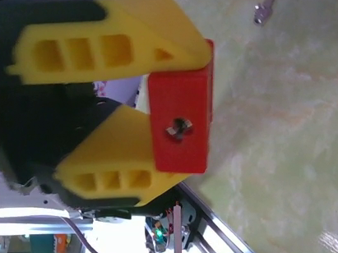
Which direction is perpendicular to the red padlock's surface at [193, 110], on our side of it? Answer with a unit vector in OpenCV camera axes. [-0.19, 0.48, -0.85]
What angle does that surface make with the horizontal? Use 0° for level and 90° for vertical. 60 degrees
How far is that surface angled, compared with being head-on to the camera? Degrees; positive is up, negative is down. -26
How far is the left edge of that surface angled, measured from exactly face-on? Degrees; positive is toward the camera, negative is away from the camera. -8
